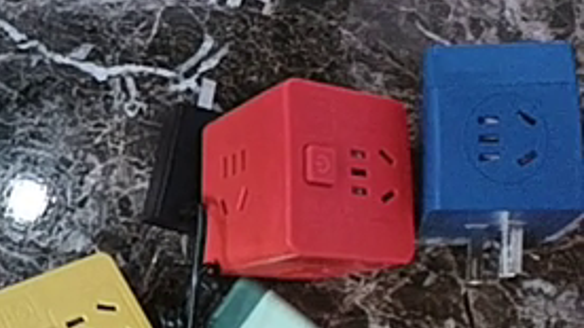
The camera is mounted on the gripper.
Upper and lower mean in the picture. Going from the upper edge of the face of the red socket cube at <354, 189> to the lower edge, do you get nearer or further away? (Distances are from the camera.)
nearer
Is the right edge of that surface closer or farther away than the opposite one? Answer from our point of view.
farther away
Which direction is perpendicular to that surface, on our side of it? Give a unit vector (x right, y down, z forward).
(0.60, -0.21, -0.77)
